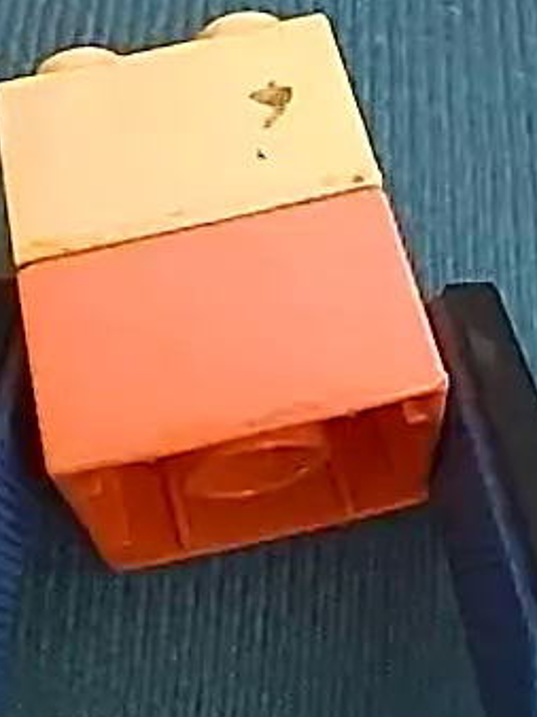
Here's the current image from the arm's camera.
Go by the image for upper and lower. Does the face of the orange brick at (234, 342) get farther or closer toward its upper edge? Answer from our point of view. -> Farther
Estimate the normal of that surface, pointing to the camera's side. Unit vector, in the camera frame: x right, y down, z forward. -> [-0.06, -0.37, -0.93]
